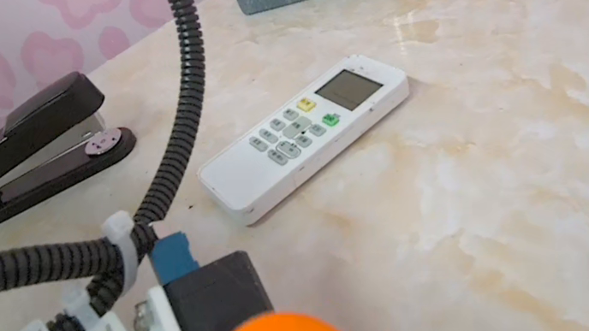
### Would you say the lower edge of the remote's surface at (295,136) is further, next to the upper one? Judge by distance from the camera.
no

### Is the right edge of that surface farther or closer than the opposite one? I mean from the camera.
closer

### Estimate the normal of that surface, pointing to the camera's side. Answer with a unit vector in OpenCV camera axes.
x=-0.29, y=-0.73, z=-0.62

